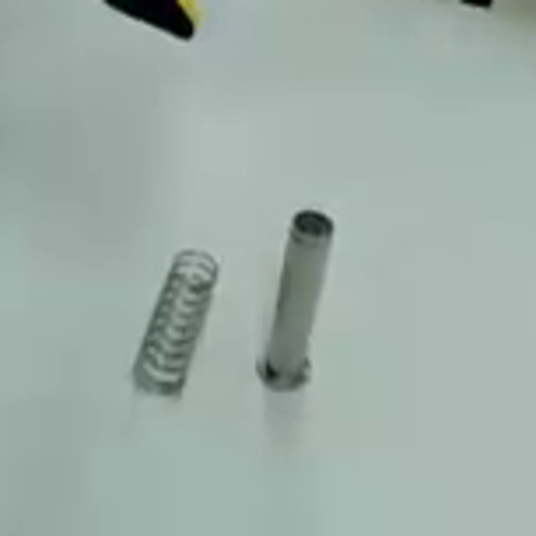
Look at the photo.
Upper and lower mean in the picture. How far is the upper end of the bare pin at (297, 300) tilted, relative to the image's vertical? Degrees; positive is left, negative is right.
-11
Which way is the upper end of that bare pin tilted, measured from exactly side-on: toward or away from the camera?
toward the camera
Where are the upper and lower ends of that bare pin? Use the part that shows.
(315, 208) and (279, 391)
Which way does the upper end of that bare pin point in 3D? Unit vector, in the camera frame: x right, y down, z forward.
[0.12, -0.76, -0.64]
